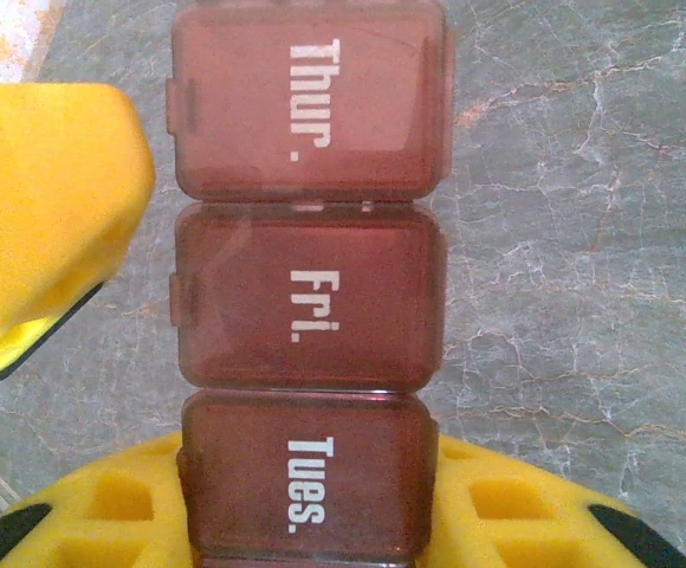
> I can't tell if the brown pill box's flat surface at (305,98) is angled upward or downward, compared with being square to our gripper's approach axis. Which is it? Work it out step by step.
Normal (right, down, forward): x=-0.04, y=0.12, z=-0.99
Fingers: x=-0.05, y=-0.44, z=0.89
Result: Up
